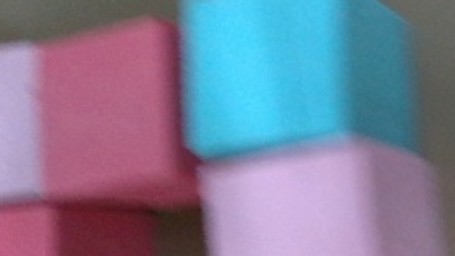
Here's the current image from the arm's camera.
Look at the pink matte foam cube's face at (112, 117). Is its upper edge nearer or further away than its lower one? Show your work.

Normal (right, down, forward): (-0.60, -0.15, -0.79)
Result: Further away

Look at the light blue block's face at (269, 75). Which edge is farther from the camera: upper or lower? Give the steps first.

Normal (right, down, forward): (-0.61, -0.17, -0.77)
Result: Upper

